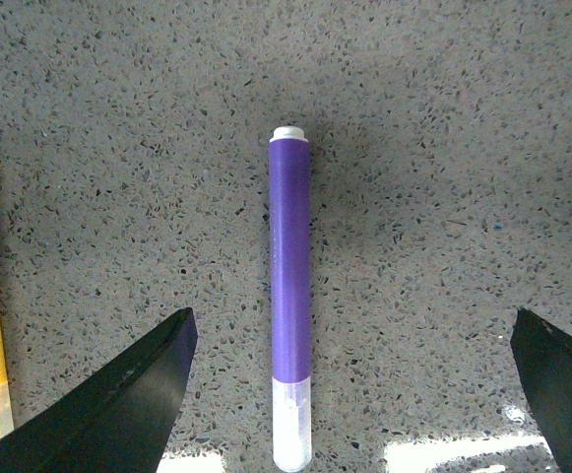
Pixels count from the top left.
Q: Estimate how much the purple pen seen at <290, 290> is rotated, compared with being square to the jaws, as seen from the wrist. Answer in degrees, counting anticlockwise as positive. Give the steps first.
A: Ends: upper <288, 126>; lower <294, 471>
Axis, lower to upper (right, down, forward): (-0.02, -1.00, -0.03)
Fingers: (0.06, -0.49, 0.87)
Result: 2
